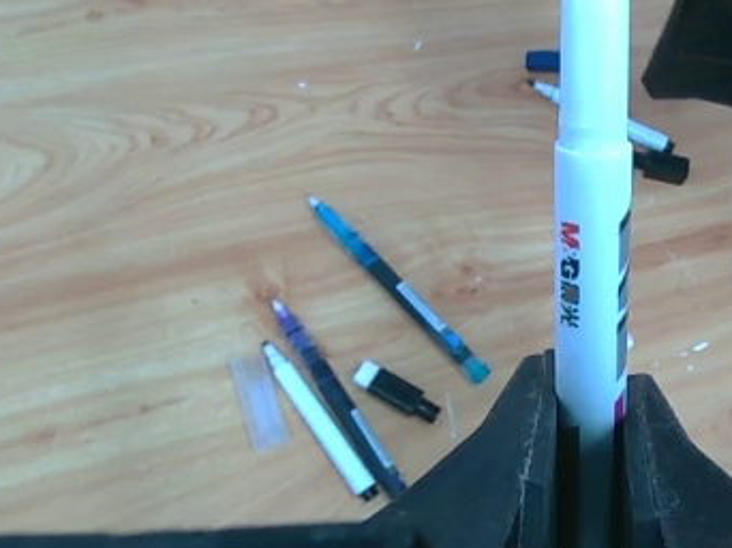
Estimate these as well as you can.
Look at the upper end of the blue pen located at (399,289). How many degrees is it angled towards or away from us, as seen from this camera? 14 degrees away
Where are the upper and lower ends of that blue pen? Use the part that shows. (309,197) and (486,378)
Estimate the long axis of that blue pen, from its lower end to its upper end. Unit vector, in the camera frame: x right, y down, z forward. [-0.66, -0.70, 0.27]
